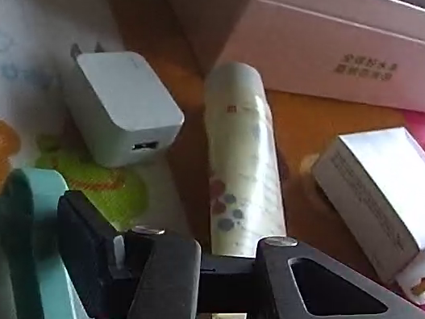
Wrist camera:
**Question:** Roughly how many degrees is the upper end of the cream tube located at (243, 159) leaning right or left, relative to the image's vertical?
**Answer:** left by 5 degrees

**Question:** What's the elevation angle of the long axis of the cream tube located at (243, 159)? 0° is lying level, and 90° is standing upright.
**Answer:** 6 degrees

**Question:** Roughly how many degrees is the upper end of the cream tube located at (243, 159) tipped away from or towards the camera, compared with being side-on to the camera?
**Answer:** away by 39 degrees

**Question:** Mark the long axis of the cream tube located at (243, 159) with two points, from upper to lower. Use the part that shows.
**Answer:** (232, 61) and (250, 257)

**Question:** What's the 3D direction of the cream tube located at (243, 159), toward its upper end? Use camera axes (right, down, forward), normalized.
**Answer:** (-0.05, -0.79, 0.61)

